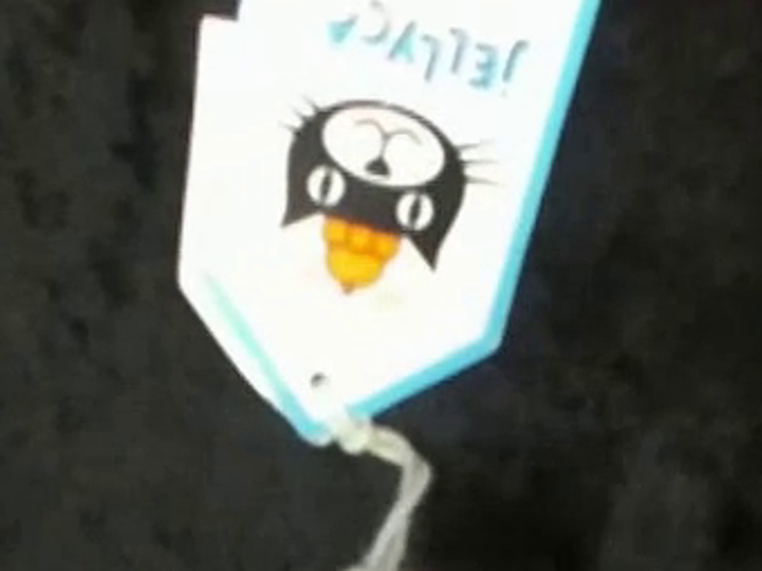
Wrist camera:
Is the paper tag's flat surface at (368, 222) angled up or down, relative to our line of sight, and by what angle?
9° down
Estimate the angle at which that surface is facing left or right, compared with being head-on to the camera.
2° left
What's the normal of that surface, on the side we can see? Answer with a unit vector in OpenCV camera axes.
(-0.03, 0.18, -0.98)
